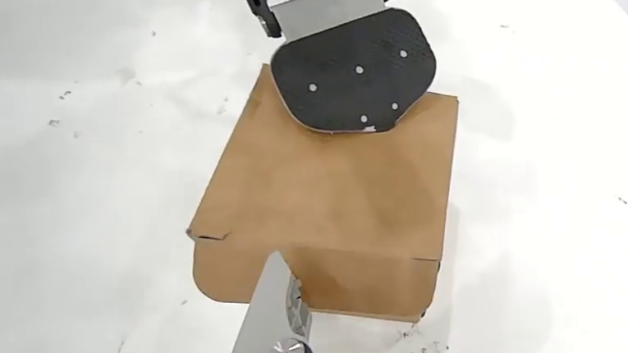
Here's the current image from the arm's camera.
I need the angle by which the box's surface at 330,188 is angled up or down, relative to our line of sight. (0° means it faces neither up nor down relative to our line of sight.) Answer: Up by 32 deg.
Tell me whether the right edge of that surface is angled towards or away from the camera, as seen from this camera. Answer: Towards.
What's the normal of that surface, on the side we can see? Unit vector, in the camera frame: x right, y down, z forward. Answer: x=-0.16, y=-0.54, z=-0.82
